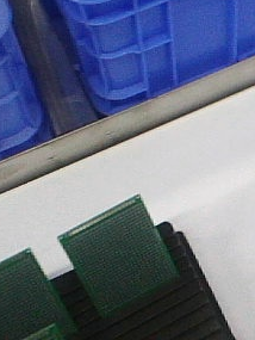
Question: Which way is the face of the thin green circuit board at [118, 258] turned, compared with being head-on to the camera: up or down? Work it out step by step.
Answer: Normal (right, down, forward): x=0.24, y=0.48, z=-0.84
Result: Down.

